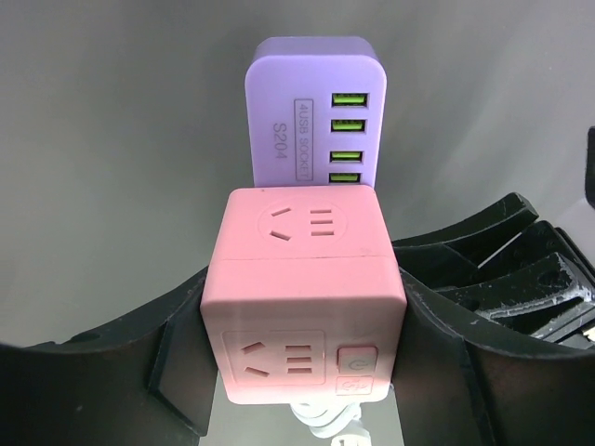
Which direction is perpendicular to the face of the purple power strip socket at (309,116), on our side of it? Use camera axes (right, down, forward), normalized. (0.03, 0.55, -0.83)
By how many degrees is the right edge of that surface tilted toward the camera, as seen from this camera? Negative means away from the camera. -4
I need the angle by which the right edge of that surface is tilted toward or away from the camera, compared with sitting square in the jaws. 3° away.
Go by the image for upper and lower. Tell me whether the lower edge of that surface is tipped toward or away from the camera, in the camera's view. Away.
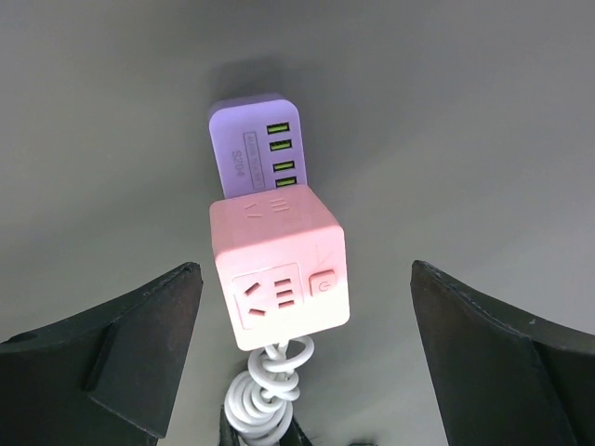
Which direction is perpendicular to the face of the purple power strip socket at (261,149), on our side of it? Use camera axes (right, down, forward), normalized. (0.23, 0.42, -0.88)
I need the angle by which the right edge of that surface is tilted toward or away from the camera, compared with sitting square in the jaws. 15° away.
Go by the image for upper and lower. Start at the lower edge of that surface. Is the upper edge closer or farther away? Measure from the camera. Closer.
